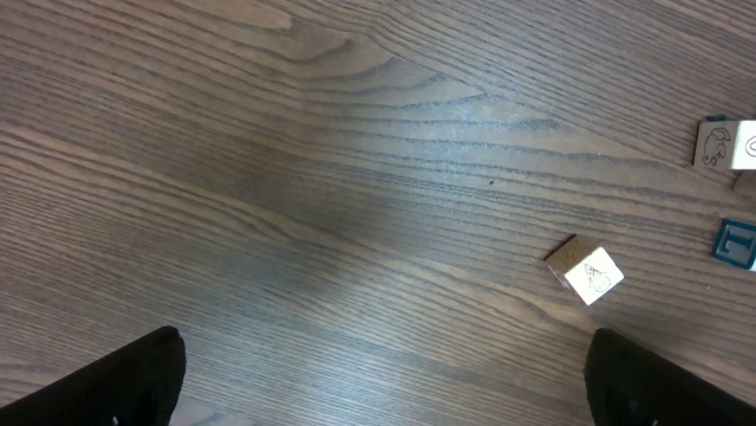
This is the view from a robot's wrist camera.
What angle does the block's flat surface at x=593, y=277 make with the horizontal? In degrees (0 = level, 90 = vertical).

0 degrees

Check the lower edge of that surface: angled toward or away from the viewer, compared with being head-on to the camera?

Away

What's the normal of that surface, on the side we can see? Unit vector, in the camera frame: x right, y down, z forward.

(0.05, 0.18, -0.98)

